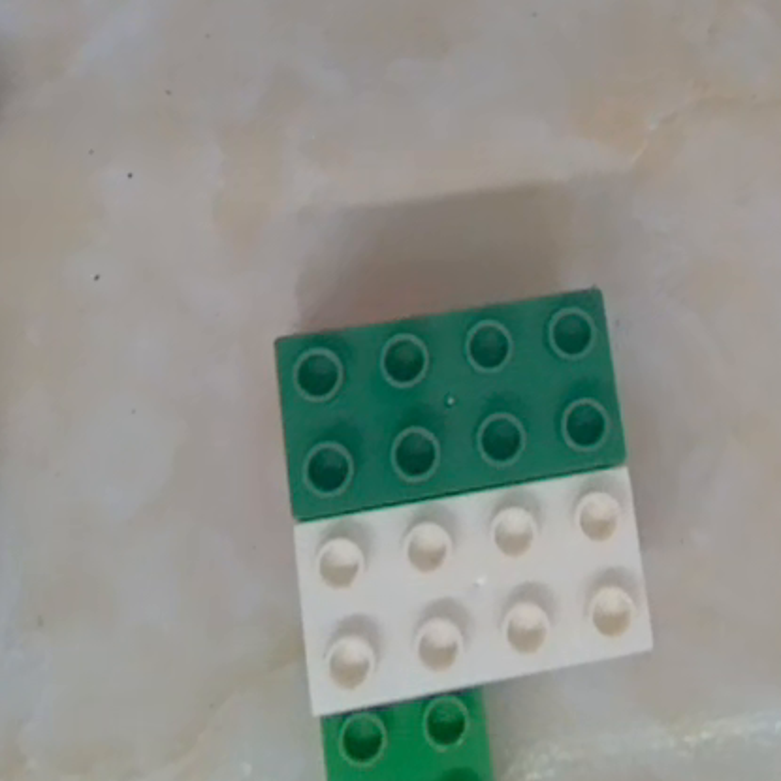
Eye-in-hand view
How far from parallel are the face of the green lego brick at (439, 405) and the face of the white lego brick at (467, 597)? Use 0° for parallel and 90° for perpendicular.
3 degrees
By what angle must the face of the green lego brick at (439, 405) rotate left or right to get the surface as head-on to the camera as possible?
0 degrees
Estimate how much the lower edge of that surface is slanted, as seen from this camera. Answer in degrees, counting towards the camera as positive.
3
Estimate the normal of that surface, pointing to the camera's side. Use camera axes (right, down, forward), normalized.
(-0.04, -0.07, -1.00)
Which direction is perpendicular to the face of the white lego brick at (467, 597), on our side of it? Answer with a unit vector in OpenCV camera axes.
(-0.02, -0.02, -1.00)
